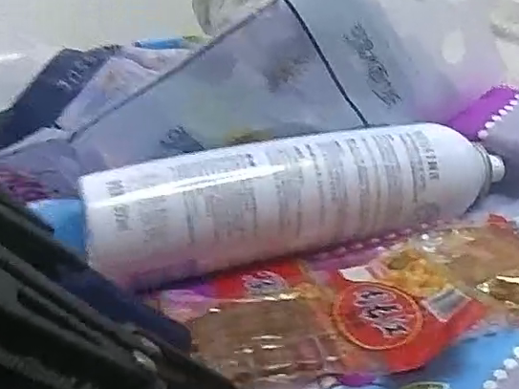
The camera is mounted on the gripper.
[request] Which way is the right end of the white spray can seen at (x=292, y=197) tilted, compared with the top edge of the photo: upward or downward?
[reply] up
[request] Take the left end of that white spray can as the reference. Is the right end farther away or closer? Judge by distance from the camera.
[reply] farther away
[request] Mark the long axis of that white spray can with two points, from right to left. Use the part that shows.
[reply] (x=503, y=165) and (x=86, y=246)
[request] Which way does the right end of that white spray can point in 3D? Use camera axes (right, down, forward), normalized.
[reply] [0.94, -0.17, 0.29]
